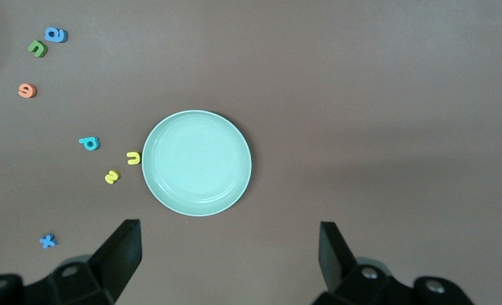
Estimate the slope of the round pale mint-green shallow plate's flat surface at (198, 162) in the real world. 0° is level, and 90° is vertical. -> 1 deg
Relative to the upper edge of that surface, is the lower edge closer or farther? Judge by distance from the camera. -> Farther
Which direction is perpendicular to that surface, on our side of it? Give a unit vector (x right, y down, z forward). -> [-0.02, 0.28, -0.96]
